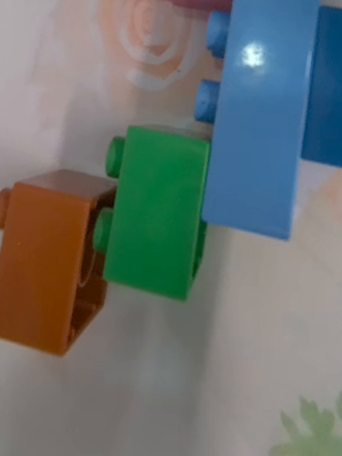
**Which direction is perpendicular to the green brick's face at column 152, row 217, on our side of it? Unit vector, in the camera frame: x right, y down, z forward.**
x=-0.17, y=0.23, z=-0.96

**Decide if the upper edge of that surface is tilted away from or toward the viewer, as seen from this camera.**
toward

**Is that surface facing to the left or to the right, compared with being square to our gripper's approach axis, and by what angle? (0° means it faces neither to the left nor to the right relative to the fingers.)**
left by 13 degrees

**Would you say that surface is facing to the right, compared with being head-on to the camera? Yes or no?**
no

